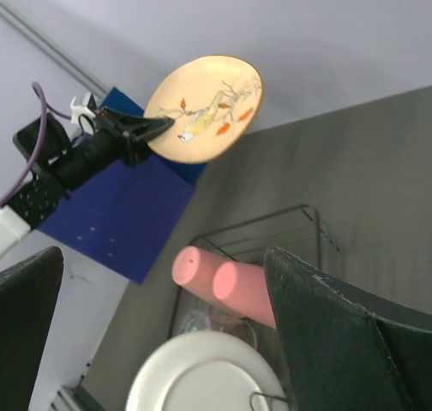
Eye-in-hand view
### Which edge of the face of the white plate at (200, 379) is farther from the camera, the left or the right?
Right.

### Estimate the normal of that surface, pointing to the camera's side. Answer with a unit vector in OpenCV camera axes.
[0.30, -0.45, -0.85]

